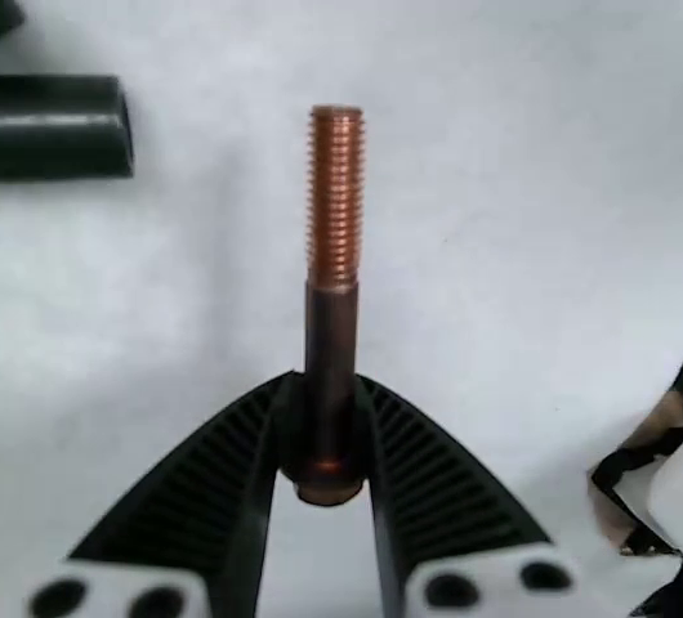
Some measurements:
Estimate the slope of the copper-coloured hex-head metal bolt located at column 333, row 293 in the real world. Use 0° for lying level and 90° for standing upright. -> 7 degrees.
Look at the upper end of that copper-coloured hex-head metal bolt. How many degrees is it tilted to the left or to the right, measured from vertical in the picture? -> 2 degrees to the right.
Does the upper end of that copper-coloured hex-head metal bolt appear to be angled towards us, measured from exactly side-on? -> Yes.
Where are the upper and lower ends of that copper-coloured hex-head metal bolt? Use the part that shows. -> column 340, row 106 and column 327, row 478
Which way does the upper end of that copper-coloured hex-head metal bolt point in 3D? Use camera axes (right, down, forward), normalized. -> [0.04, -0.91, -0.42]
